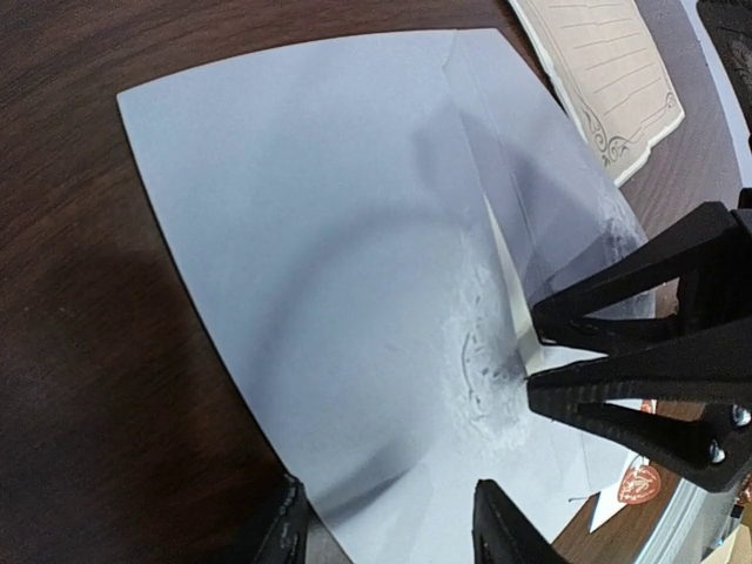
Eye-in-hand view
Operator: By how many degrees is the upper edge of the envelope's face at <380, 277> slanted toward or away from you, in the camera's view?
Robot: Away from me by 1 deg
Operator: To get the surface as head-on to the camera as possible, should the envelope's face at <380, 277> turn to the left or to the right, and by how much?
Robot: Turn it to the left by 28 deg
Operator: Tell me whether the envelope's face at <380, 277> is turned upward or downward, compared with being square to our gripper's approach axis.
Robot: Upward
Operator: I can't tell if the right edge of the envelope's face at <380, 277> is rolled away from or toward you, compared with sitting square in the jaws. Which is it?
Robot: Away from me
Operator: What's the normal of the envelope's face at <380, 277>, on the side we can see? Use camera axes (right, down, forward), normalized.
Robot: (0.46, -0.01, -0.89)
